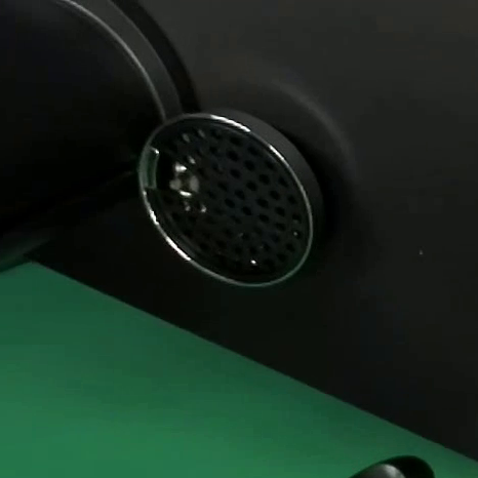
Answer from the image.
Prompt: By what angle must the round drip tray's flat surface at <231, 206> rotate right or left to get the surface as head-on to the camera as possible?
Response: turn it right by 36 deg

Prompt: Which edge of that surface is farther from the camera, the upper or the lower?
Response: the lower edge

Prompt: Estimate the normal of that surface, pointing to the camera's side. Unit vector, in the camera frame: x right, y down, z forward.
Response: x=-0.54, y=0.41, z=-0.74

